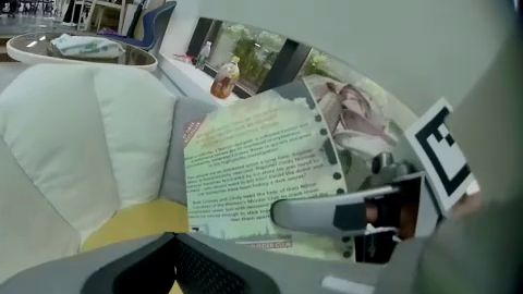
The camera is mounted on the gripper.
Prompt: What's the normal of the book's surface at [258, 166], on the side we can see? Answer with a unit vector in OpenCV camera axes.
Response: [-0.22, -0.29, -0.93]

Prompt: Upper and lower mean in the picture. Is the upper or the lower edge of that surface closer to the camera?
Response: Lower.

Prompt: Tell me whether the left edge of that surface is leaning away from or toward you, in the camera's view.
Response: Away.

